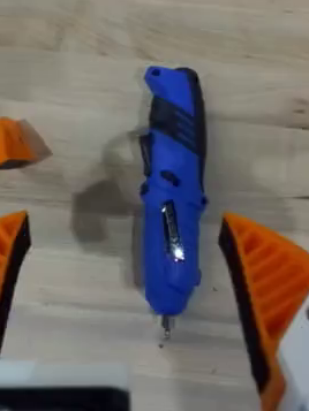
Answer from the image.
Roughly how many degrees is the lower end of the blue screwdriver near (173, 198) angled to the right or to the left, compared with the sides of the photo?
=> 3 deg left
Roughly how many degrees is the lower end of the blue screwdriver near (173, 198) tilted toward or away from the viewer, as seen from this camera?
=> 3 deg away
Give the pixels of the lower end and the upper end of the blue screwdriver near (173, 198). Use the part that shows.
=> (166, 329) and (180, 66)
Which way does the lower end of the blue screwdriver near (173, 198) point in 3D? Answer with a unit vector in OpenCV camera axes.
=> x=-0.05, y=1.00, z=0.07
